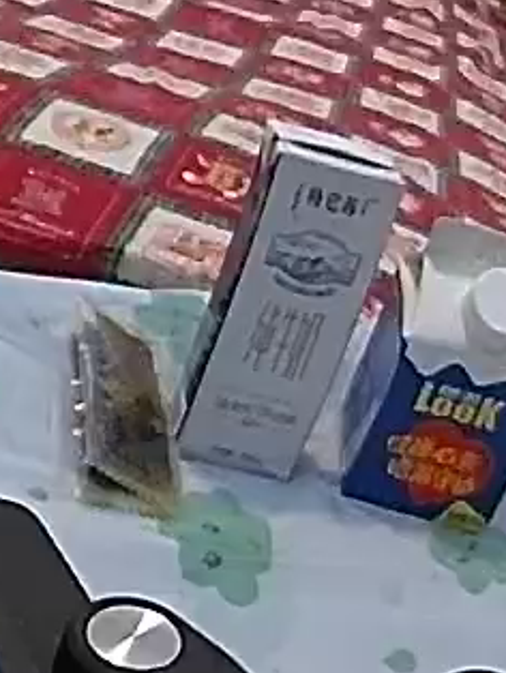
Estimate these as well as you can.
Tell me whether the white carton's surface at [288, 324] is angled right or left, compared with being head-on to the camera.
right
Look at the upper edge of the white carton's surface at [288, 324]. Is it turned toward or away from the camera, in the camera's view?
toward the camera
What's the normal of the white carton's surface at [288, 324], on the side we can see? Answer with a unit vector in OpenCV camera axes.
[0.10, 0.44, -0.89]
